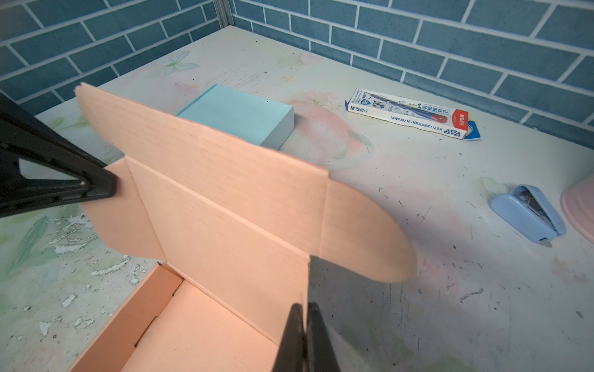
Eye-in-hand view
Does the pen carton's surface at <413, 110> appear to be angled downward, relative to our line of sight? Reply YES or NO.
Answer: NO
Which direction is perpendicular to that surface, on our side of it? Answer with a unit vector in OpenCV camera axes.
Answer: (-0.05, -0.63, -0.77)
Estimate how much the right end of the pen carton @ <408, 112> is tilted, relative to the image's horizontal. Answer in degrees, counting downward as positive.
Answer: 14
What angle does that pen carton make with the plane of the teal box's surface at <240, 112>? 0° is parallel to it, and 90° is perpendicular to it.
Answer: 1 degree
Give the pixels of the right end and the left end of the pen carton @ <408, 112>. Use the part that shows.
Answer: <483, 131> and <346, 97>
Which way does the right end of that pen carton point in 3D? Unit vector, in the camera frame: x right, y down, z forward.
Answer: (0.88, 0.34, -0.33)
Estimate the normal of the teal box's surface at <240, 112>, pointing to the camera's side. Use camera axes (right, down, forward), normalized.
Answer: (-0.05, -0.60, -0.80)
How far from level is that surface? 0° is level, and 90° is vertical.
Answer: 0 degrees
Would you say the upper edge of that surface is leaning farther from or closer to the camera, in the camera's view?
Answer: Farther
